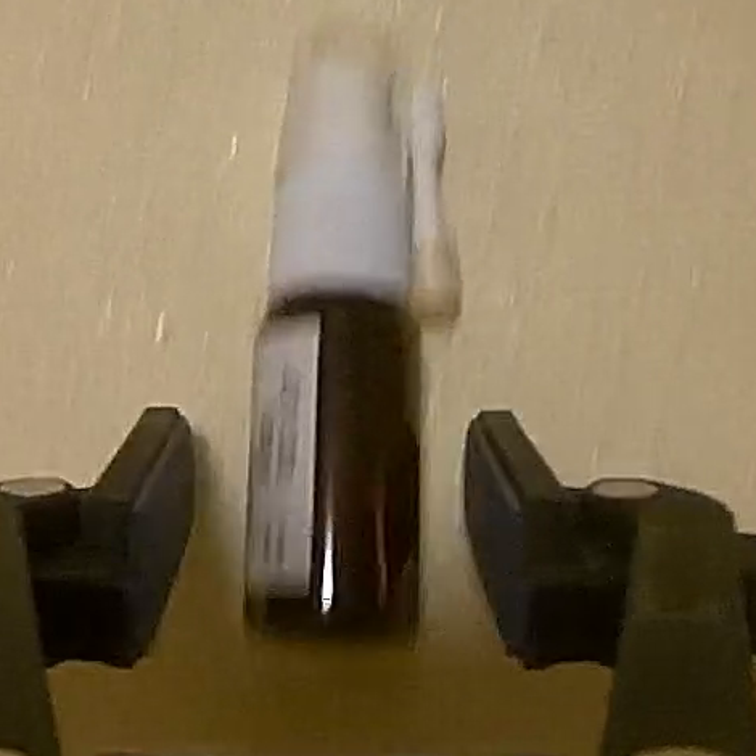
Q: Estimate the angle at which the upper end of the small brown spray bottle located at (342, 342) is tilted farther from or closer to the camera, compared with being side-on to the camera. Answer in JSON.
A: {"direction": "farther", "degrees": 23}
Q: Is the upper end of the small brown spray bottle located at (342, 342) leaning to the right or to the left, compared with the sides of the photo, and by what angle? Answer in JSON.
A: {"direction": "right", "degrees": 5}
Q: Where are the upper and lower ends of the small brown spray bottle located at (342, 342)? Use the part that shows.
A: (365, 46) and (317, 637)
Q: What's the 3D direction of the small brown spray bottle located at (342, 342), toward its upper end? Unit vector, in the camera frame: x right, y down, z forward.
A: x=0.06, y=-0.94, z=0.34
